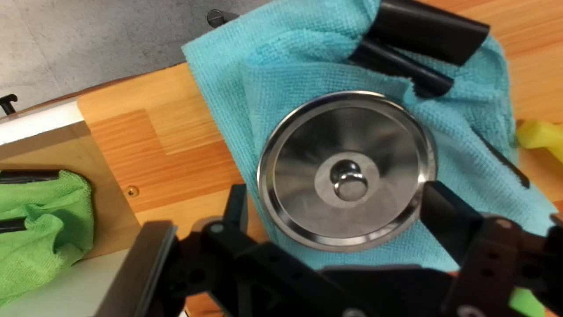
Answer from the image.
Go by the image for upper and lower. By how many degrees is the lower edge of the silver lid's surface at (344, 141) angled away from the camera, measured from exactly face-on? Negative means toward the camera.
15
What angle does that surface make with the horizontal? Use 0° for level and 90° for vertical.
5°
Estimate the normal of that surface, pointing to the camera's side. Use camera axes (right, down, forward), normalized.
x=-0.07, y=0.31, z=-0.95
